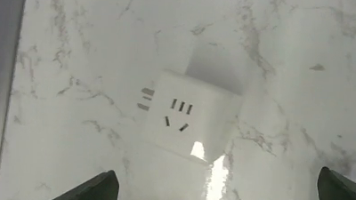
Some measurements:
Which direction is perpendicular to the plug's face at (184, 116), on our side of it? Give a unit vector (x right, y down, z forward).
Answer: (-0.38, -0.06, -0.92)
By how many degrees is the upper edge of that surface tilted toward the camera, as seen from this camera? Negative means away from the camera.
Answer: -1
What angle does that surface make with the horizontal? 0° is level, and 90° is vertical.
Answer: 6°
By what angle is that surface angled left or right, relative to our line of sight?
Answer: 21° left
